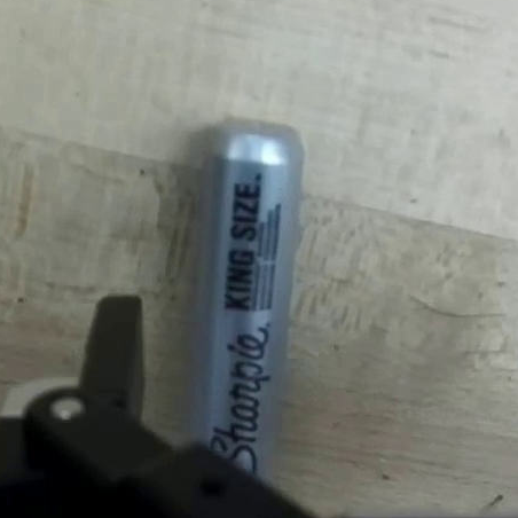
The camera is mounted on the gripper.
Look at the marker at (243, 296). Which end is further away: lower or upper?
Lower.

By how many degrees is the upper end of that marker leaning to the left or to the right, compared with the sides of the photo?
Right by 4°.

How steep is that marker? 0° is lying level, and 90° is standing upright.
2°.

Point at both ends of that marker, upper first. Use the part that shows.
(254, 122) and (231, 474)

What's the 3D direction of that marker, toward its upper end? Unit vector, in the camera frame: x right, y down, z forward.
[0.07, -0.95, -0.31]

